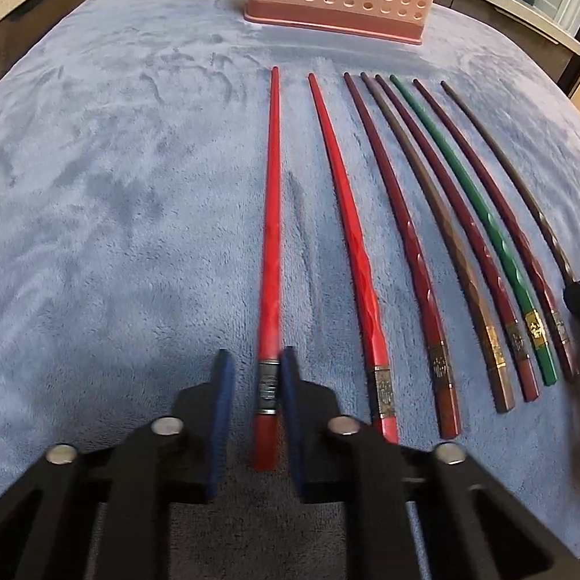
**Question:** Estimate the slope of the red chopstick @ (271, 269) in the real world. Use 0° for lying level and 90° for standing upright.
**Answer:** 0 degrees

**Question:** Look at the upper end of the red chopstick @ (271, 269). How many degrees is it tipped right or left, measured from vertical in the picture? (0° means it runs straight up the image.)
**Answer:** 2 degrees right

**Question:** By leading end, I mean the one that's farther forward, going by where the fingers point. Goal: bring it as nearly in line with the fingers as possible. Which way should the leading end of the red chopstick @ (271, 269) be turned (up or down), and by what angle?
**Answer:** Turn it 45 degrees down

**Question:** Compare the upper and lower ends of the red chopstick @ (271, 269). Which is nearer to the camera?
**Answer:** Lower

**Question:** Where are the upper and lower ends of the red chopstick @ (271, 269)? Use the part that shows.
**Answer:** (275, 66) and (263, 471)

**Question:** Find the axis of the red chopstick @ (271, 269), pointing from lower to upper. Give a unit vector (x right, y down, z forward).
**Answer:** x=0.00, y=-0.90, z=0.43

